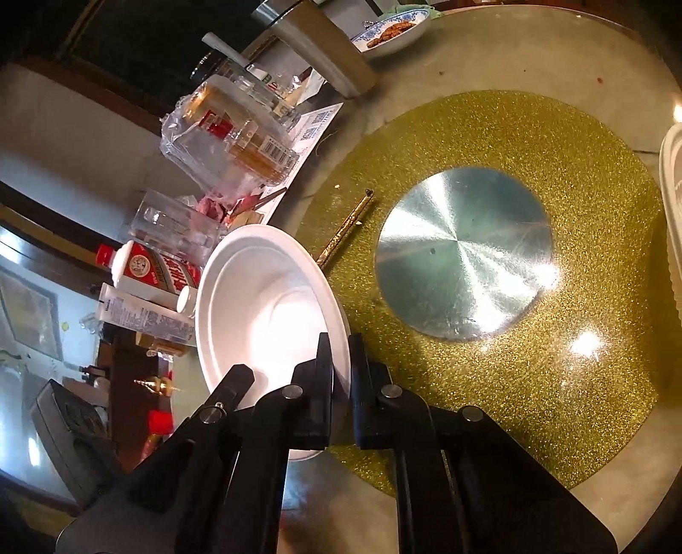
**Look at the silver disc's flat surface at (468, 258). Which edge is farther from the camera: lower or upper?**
Upper.

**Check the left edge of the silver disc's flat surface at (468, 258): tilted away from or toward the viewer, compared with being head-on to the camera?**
Away.

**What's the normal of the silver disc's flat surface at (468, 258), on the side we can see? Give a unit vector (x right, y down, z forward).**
x=-0.60, y=-0.29, z=-0.74

